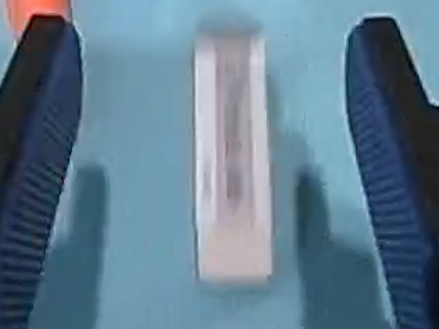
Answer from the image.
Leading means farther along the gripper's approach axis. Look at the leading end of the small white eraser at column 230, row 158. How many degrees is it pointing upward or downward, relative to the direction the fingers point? 32° up.
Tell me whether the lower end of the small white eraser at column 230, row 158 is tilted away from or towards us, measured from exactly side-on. Towards.
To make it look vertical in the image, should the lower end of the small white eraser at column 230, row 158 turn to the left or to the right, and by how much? Turn it 1° left.
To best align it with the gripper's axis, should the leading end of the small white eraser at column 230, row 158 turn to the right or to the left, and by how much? Turn it 1° right.
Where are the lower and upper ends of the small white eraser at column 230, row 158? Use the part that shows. column 233, row 283 and column 228, row 33
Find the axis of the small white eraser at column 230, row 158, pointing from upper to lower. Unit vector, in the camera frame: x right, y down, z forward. (0.01, 0.94, -0.34)
